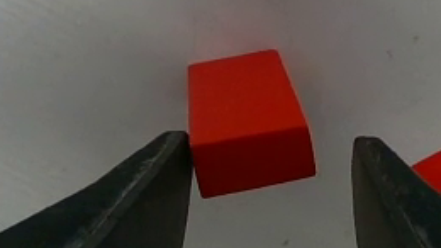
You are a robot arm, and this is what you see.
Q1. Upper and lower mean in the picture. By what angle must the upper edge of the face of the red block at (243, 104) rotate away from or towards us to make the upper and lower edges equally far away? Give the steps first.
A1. Normal (right, down, forward): (-0.14, -0.89, -0.43)
Result: turn it towards us by 66 degrees

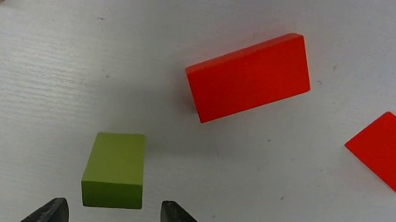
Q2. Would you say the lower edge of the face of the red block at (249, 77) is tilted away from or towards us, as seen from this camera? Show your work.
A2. Normal (right, down, forward): (0.11, 0.31, -0.94)
Result: away from us

